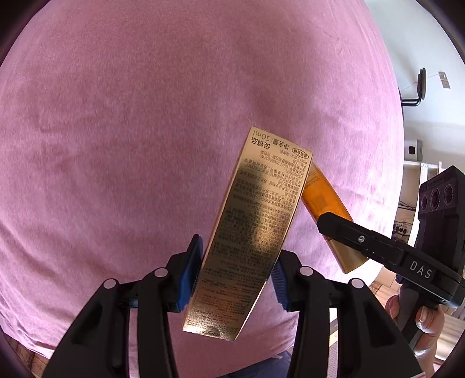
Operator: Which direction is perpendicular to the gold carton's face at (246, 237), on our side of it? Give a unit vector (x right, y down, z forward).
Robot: [0.06, -0.03, -1.00]
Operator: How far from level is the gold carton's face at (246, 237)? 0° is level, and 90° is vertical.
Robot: 22°
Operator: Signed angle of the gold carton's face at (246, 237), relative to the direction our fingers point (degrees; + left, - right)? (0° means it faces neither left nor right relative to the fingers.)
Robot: -2
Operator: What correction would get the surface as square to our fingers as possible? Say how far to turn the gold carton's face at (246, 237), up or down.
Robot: Turn it 16° down
